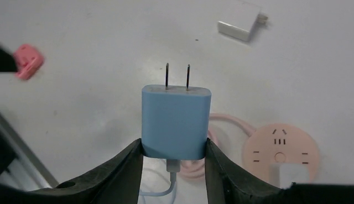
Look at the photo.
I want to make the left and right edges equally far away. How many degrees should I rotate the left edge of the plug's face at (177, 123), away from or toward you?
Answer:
Turn it 2° away from me
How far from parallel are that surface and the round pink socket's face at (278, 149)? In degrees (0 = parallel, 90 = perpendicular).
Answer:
28°
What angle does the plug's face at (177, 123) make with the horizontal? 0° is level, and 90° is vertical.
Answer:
28°
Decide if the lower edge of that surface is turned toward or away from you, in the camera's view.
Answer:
Away
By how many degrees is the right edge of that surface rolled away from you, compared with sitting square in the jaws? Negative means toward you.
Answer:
4
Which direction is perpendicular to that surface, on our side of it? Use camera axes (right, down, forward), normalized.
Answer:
[0.03, 0.17, -0.98]
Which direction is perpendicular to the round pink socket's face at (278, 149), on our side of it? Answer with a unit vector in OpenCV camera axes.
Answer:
[-0.19, -0.25, -0.95]
